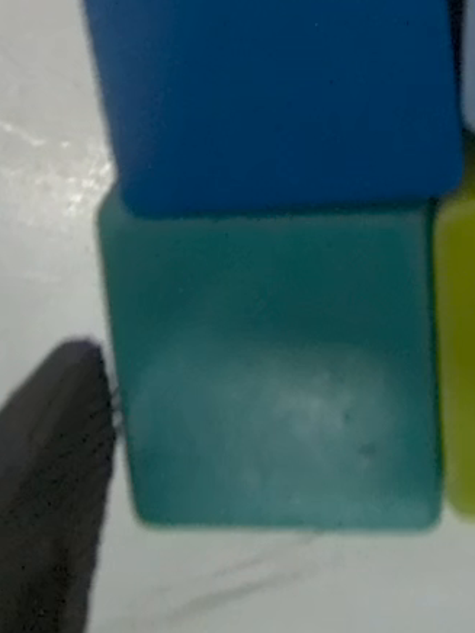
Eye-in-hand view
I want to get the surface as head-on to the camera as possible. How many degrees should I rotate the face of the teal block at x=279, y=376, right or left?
Turn it right by 15°
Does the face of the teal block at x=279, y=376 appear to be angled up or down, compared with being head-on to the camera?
Down
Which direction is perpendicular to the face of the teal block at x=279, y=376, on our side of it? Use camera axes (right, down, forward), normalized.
(-0.23, 0.60, -0.76)
